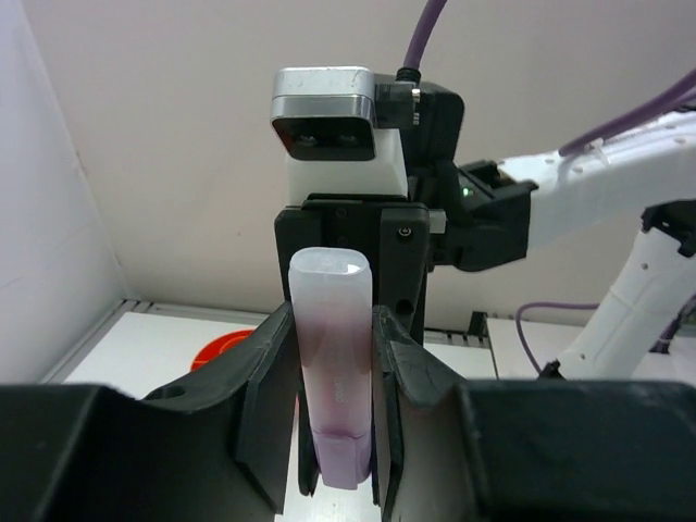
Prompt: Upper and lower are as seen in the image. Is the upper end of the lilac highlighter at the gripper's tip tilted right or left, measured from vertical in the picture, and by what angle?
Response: Left by 4°.

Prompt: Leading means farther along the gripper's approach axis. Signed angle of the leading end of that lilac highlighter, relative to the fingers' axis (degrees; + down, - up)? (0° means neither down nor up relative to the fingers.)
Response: -67

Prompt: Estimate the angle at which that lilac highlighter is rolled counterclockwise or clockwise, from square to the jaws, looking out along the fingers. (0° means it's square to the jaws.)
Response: Counterclockwise by 2°.

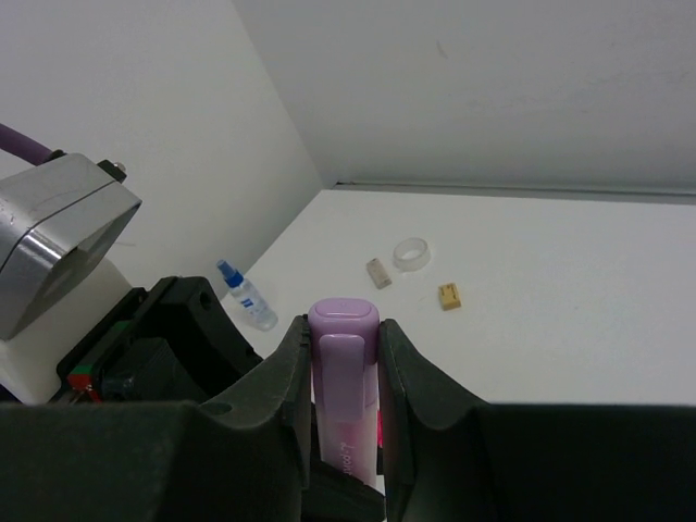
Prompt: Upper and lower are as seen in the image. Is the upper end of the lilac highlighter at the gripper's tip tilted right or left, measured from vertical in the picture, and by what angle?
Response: Left by 3°.

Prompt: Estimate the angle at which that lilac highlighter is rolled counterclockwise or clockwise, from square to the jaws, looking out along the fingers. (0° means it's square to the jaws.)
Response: Counterclockwise by 1°.

